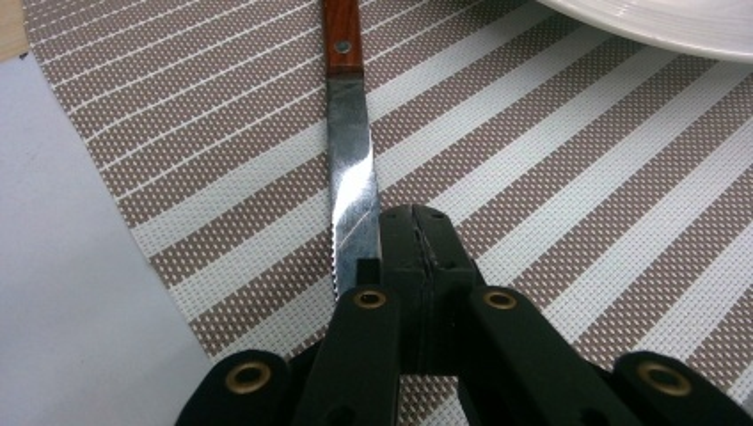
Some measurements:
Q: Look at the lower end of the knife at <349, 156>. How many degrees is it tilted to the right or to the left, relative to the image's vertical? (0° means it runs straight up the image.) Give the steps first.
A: Ends: lower <357, 296>; upper <340, 0>
Result: 3 degrees right
